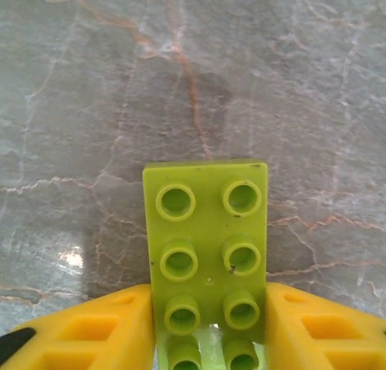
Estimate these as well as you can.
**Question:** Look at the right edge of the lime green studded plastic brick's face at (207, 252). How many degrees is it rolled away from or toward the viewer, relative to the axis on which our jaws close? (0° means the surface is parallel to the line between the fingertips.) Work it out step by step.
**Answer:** Normal (right, down, forward): (0.03, 0.19, -0.98)
Line between the fingertips: (1.00, -0.02, -0.06)
Result: 5 degrees away

